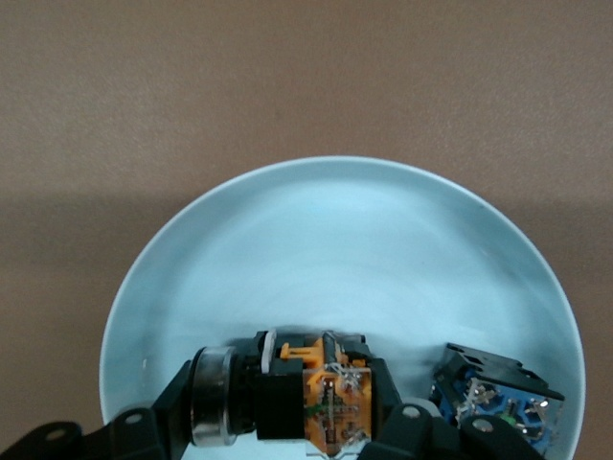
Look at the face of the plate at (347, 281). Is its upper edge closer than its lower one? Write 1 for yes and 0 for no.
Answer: 1
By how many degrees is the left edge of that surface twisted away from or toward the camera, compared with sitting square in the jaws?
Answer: Away by 3°
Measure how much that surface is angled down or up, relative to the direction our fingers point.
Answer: Down by 4°
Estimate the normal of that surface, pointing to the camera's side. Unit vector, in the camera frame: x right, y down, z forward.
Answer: x=-0.06, y=0.14, z=-0.99
